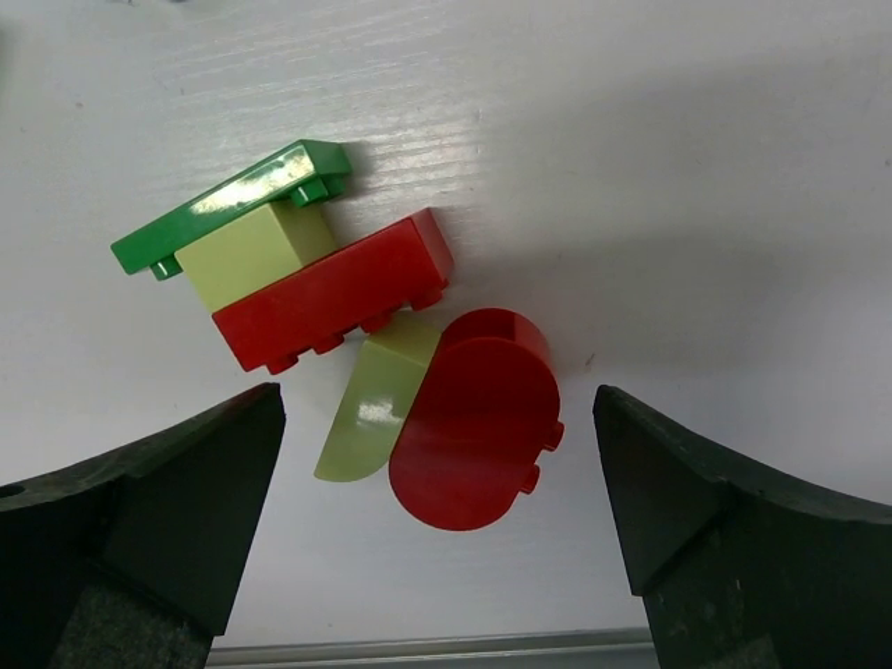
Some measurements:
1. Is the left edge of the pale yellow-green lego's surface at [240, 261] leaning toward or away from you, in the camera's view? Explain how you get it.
Normal (right, down, forward): x=-0.11, y=0.29, z=-0.95
Result: away
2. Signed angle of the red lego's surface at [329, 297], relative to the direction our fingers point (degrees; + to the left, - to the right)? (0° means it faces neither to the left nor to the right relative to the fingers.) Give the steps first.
Normal (right, down, forward): x=-0.11, y=0.29, z=-0.95
Fingers: x=0.02, y=-0.77, z=0.64
Result: 5
